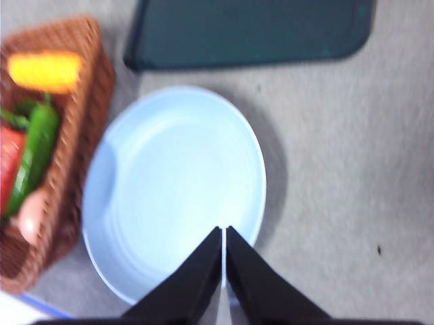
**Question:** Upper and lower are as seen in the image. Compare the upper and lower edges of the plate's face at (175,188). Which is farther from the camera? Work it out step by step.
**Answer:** Normal (right, down, forward): (-0.44, -0.22, -0.87)
Result: Upper.

